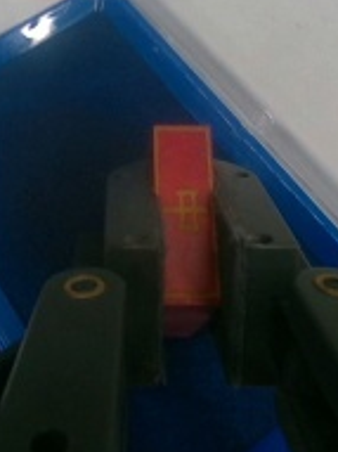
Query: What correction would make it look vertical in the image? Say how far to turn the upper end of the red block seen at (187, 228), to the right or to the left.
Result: turn it 5 degrees right
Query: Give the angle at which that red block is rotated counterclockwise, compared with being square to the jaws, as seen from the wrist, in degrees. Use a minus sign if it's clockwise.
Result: 4
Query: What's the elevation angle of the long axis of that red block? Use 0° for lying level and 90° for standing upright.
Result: 0 degrees
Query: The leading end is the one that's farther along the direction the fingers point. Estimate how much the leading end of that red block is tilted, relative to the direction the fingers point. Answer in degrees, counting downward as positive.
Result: -49
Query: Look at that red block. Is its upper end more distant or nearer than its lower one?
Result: more distant
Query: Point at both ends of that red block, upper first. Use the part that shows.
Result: (178, 125) and (196, 334)
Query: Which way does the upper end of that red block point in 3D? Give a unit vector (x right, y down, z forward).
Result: (-0.07, -0.95, 0.30)
